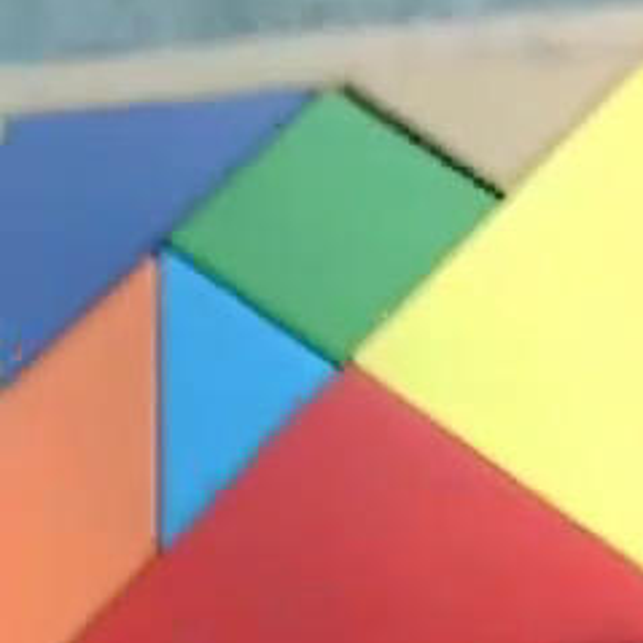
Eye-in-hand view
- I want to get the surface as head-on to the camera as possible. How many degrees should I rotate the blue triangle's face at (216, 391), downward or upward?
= Turn it down by 26 deg.
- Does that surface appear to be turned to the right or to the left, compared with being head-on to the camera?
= Left.
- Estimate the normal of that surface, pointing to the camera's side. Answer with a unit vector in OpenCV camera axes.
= [-0.33, -0.45, -0.83]
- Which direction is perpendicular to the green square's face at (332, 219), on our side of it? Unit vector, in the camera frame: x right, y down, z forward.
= [-0.32, -0.47, -0.82]
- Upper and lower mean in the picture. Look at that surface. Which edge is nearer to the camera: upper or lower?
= Lower.
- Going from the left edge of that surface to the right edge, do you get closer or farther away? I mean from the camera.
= Closer.
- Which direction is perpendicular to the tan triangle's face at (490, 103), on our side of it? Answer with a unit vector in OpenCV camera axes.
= [-0.33, -0.46, -0.82]
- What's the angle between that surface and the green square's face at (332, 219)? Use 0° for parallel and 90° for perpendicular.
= 0 deg.
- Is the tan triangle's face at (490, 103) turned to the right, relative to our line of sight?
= No.
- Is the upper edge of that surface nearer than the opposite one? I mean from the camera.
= No.
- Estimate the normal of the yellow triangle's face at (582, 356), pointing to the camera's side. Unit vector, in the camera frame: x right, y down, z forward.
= [-0.29, -0.46, -0.84]
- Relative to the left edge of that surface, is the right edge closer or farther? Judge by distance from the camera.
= Closer.
